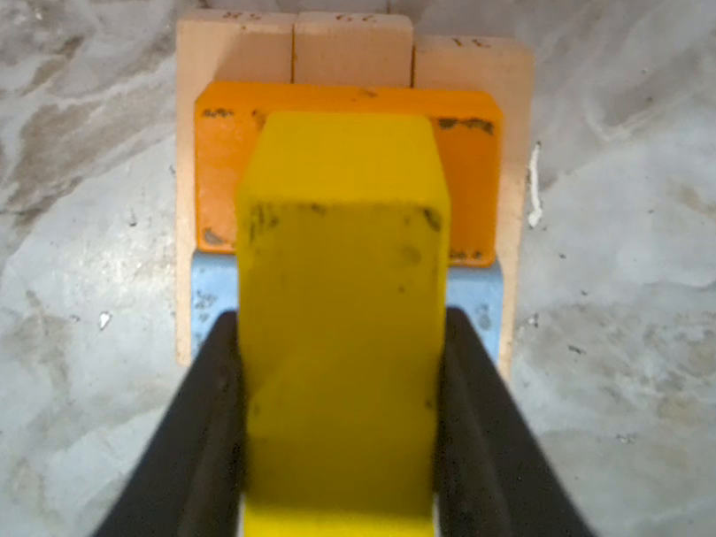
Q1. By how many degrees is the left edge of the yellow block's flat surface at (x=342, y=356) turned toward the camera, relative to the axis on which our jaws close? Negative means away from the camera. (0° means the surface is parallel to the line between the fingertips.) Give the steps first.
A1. Normal (right, down, forward): x=0.02, y=0.50, z=-0.87
Line between the fingertips: x=1.00, y=-0.01, z=0.04
Result: -1

